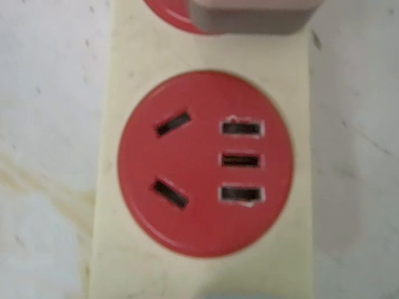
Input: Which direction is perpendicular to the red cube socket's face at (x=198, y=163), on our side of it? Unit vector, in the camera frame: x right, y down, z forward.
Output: (0.00, -0.13, -0.99)
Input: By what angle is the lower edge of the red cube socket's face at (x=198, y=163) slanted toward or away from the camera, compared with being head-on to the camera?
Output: Toward the camera by 6°.
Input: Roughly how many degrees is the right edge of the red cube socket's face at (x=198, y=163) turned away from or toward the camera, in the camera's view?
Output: 0°.
